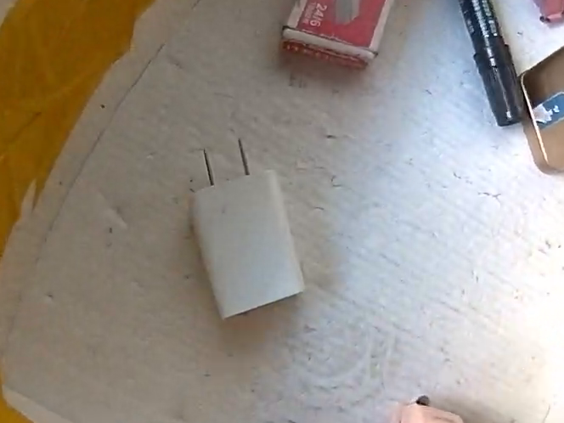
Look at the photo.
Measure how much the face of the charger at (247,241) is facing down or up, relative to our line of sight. 4 degrees up.
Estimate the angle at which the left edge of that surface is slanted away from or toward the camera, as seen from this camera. 0 degrees.
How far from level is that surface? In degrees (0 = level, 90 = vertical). 1 degree.
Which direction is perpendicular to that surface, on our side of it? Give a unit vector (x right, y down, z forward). x=0.06, y=-0.13, z=-0.99
